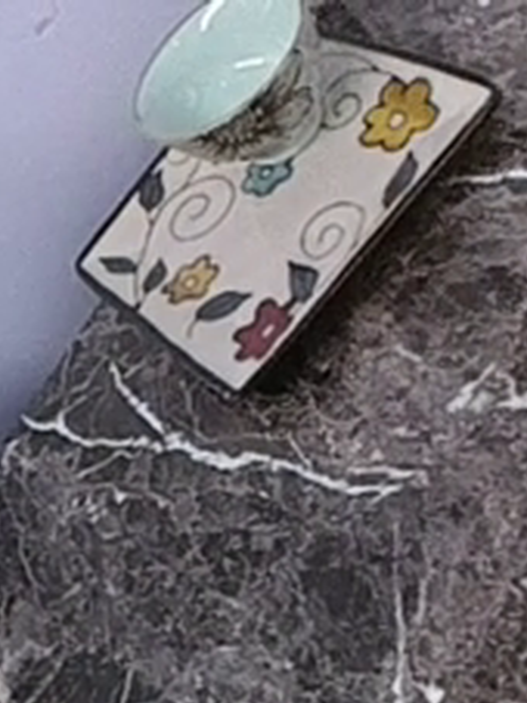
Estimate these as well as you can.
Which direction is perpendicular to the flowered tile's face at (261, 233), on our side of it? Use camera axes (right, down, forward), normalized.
[-0.55, -0.57, -0.62]

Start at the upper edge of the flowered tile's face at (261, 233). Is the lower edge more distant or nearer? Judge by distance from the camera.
nearer

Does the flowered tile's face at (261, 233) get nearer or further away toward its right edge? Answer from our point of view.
nearer

